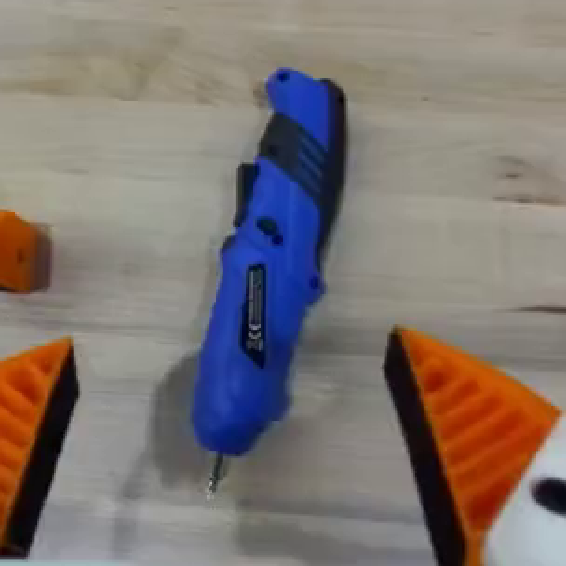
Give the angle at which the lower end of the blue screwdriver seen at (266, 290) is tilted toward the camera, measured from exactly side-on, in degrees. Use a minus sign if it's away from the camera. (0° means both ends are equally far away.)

11

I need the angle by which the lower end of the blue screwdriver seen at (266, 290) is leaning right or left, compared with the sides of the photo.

Left by 15°.

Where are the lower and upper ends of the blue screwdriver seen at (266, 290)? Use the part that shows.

(210, 496) and (324, 76)

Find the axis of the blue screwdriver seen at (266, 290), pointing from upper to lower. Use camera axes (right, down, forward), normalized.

(-0.25, 0.95, -0.19)

